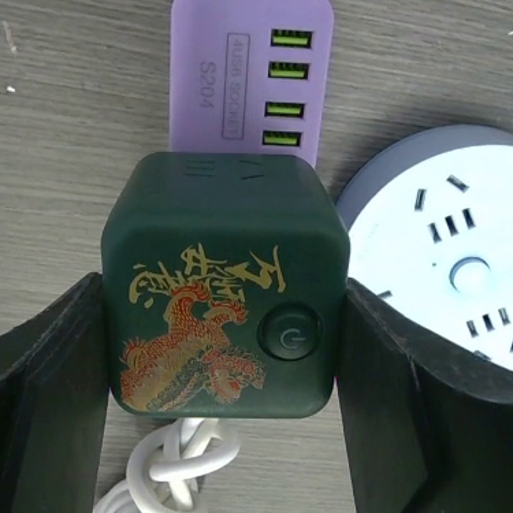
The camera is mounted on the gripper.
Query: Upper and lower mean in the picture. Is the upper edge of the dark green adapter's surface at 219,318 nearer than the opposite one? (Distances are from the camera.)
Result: yes
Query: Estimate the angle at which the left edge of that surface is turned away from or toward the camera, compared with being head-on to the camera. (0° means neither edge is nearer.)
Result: 0 degrees
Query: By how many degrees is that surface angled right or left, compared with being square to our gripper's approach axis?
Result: 1 degree right
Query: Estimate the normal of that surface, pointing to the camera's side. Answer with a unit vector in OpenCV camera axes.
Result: x=0.06, y=0.38, z=-0.92
